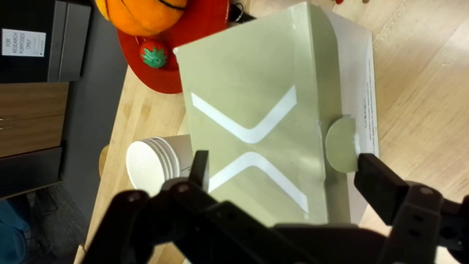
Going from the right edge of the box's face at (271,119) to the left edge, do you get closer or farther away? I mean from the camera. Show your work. Normal (right, down, forward): [-0.62, 0.18, -0.76]
Result: farther away
